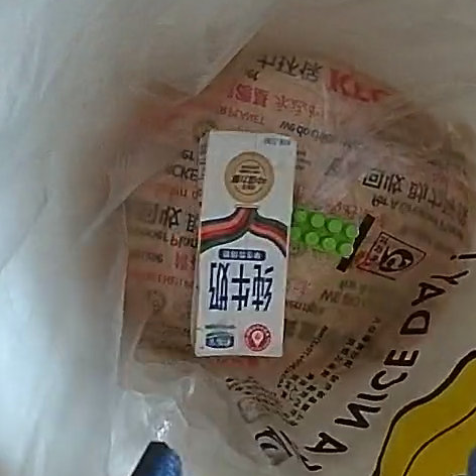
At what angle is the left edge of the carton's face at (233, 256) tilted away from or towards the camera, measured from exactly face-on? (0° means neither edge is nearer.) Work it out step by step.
Normal (right, down, forward): x=0.18, y=0.07, z=-0.98
Result: 10 deg towards
